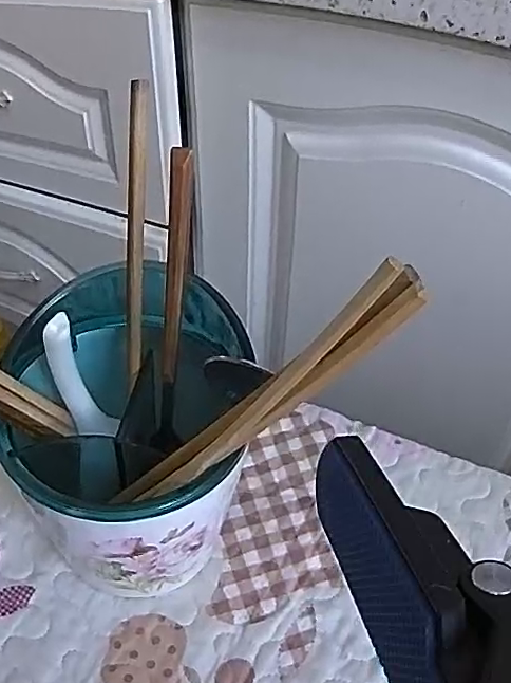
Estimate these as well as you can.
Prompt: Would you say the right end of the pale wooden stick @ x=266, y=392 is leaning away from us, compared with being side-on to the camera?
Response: no

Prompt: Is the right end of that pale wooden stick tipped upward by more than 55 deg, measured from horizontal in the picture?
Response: no

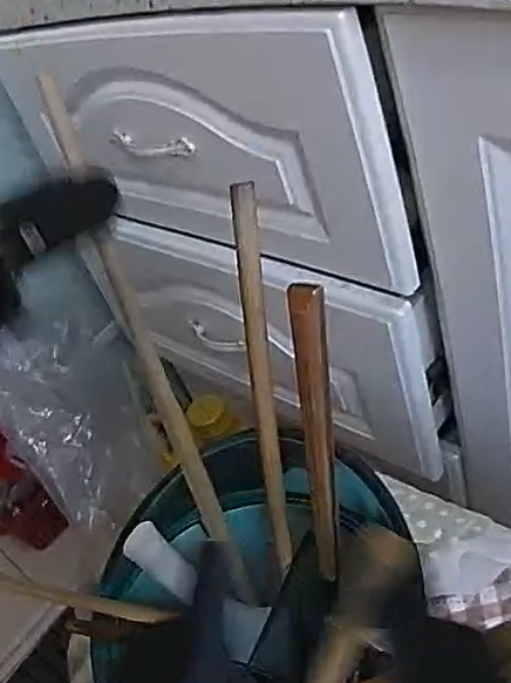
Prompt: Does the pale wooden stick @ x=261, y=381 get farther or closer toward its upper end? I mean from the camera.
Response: closer

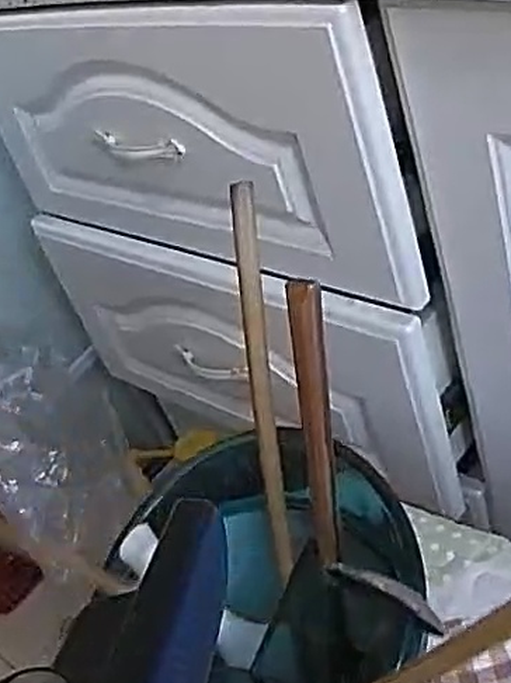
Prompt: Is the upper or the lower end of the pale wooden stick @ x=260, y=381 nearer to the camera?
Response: upper

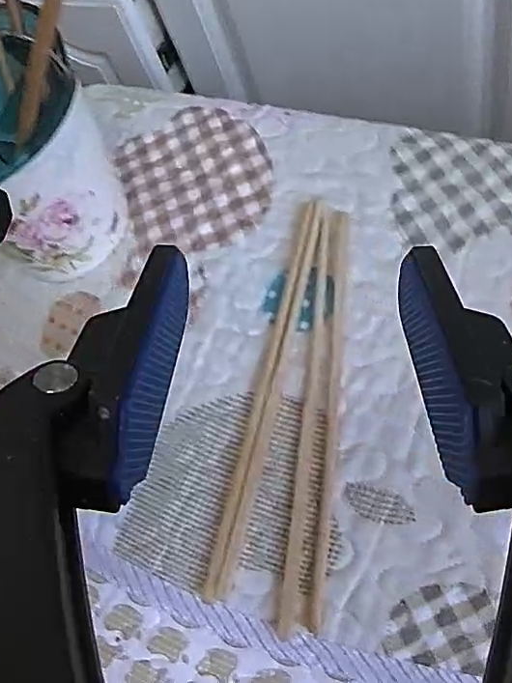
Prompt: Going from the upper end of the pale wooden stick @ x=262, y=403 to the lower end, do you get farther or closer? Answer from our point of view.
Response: closer

